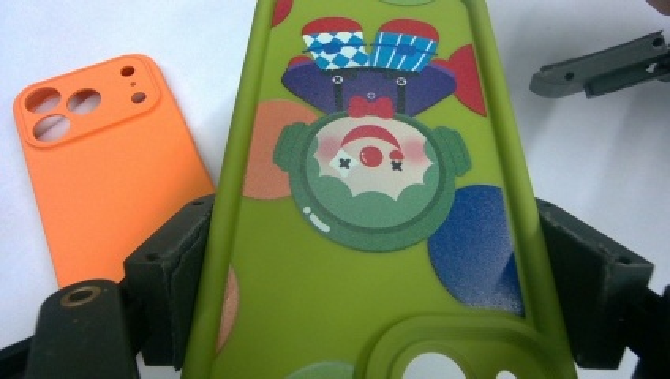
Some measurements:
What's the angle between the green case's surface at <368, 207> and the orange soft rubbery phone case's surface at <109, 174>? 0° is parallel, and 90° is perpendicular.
4°
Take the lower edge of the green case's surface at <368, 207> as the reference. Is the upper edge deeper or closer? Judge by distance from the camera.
Deeper
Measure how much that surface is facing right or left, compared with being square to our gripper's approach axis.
Right by 2°
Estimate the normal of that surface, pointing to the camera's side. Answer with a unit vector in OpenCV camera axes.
x=0.02, y=-0.39, z=-0.92
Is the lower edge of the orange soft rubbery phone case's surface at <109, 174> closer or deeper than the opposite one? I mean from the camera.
Closer
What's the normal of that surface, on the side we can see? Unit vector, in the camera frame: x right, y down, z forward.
x=0.09, y=-0.37, z=-0.93
